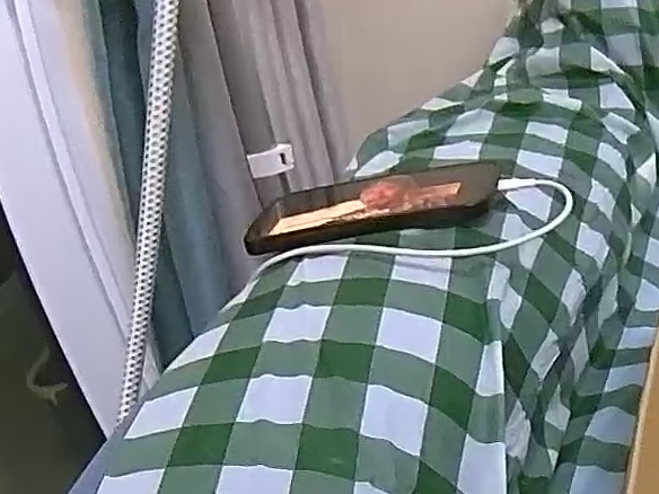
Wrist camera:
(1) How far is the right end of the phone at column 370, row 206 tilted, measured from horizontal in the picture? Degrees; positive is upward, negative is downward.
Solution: 10
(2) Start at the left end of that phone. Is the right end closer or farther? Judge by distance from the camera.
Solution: closer
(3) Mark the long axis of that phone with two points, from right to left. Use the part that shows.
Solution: column 500, row 187 and column 242, row 232
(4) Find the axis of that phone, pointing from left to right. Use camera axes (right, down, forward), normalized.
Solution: [0.95, -0.14, -0.29]
